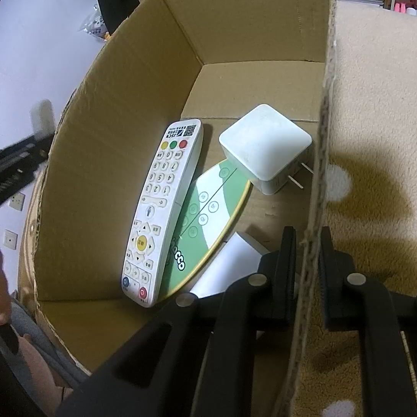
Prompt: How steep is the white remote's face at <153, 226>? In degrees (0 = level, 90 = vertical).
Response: 3 degrees.

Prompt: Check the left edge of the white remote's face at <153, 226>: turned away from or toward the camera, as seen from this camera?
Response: Away from the camera.

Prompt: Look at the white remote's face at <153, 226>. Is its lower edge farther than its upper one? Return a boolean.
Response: False

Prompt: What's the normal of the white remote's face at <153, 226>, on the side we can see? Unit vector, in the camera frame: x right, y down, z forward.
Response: x=-0.48, y=-0.29, z=-0.83

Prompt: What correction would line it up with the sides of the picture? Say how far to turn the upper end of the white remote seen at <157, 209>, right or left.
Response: Turn it 17 degrees left.

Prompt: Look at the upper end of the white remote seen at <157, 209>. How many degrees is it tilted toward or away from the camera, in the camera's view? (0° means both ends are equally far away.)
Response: 6 degrees away from the camera.

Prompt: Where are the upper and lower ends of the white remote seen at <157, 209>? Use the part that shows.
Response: <194, 117> and <136, 304>

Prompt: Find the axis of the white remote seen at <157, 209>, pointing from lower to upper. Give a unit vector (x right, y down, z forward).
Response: x=0.29, y=-0.94, z=0.17

